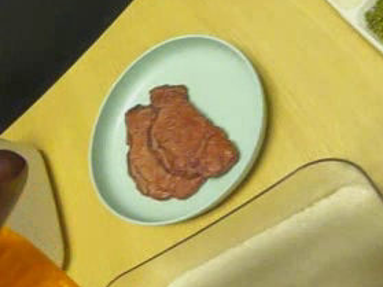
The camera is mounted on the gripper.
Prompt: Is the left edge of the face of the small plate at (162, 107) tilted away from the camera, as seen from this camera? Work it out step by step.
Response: Normal (right, down, forward): (-0.54, -0.19, -0.82)
Result: Yes.

